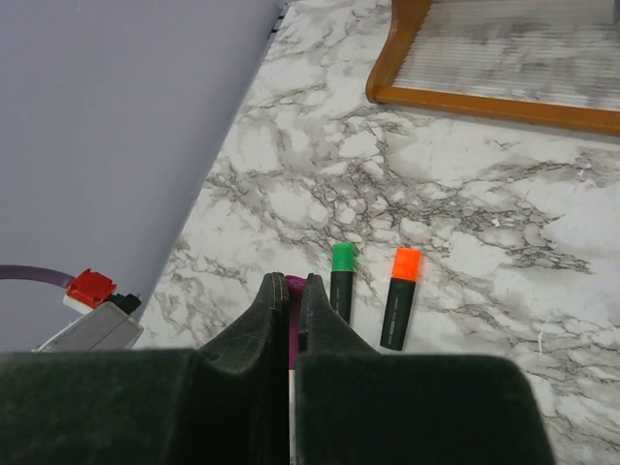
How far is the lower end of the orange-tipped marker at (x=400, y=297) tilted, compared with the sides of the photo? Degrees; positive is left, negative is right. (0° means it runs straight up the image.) 11
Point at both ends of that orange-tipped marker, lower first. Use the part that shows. (x=391, y=348) and (x=410, y=248)
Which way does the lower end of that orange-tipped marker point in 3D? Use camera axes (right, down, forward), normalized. [-0.22, 0.96, -0.16]
